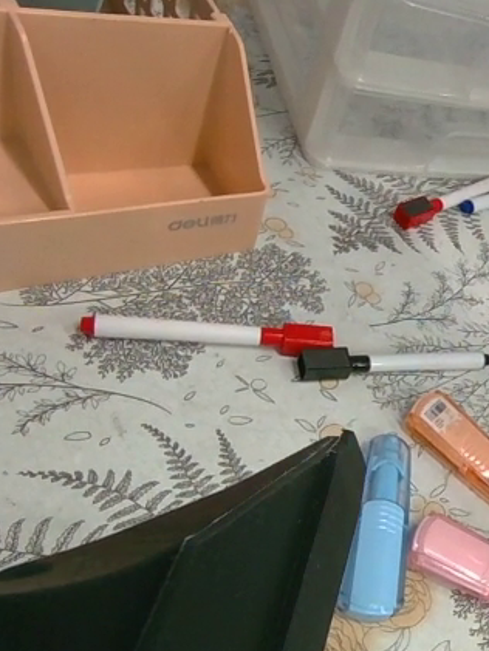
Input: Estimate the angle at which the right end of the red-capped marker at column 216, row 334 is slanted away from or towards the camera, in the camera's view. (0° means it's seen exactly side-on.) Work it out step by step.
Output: Ends: right column 333, row 342; left column 79, row 324
Axis, left to right (right, down, forward): (0.99, 0.08, 0.08)
Result: 3° away
